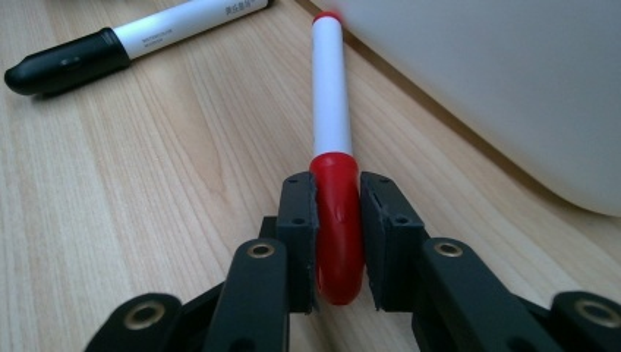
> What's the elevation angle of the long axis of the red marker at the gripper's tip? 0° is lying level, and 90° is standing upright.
1°
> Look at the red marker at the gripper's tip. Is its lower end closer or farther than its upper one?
Closer
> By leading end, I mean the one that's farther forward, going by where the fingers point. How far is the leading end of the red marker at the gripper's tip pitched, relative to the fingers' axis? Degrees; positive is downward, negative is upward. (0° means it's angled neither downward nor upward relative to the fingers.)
-42
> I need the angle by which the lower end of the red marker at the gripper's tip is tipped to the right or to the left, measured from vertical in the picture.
Right by 4°
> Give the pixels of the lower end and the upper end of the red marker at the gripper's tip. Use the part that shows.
(345, 304) and (323, 12)
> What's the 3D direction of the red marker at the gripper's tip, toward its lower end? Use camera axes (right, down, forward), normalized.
x=0.03, y=0.87, z=-0.50
